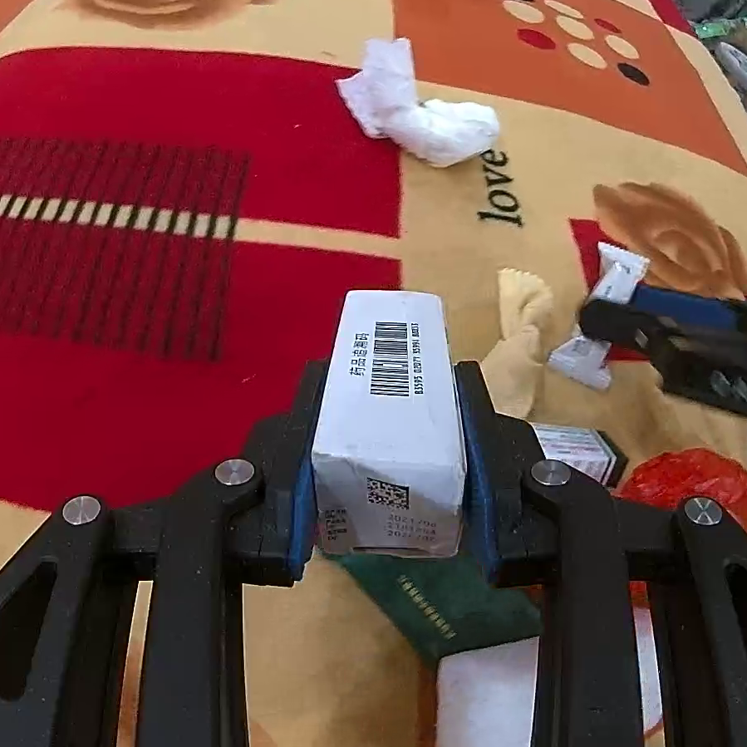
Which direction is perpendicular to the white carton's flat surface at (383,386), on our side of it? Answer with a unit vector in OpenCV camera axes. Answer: (-0.01, -0.78, -0.62)
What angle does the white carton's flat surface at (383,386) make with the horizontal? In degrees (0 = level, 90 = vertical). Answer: 34°
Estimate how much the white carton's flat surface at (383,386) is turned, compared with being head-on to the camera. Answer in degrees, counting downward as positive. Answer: -50
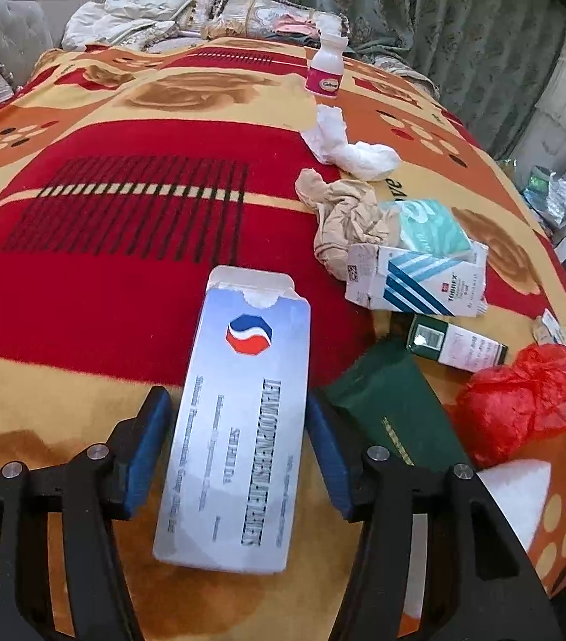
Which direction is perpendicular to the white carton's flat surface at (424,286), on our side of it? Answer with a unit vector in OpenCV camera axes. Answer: (0.13, 0.25, -0.96)
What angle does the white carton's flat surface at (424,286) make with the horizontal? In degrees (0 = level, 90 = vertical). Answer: 44°
